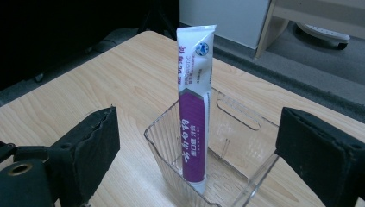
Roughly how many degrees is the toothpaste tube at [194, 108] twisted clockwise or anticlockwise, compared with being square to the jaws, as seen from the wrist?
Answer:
0°
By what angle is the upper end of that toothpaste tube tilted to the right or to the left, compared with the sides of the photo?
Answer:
1° right
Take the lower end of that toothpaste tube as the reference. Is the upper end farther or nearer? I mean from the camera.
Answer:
nearer
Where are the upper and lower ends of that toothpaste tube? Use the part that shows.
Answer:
[196, 25] and [192, 193]
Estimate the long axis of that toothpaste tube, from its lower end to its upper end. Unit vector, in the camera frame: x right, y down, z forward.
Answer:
x=0.00, y=-0.97, z=-0.25
